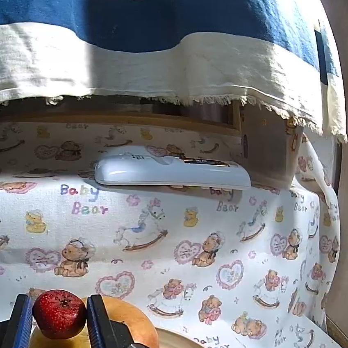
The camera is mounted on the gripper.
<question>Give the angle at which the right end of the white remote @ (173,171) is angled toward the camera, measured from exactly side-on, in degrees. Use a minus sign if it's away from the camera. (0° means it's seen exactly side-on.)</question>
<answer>-18</answer>
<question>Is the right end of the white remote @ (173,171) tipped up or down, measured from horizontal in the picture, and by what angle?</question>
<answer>4° down</answer>
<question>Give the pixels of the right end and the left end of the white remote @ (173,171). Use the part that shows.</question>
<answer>(250,179) and (94,168)</answer>
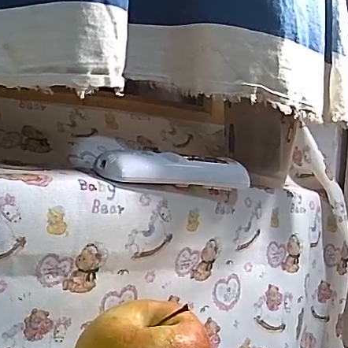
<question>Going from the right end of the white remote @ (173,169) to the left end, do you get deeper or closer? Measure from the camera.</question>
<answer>closer</answer>
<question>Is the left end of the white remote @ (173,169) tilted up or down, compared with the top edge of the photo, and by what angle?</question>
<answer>5° up</answer>
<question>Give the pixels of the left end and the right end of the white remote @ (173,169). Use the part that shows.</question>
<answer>(94,163) and (251,177)</answer>
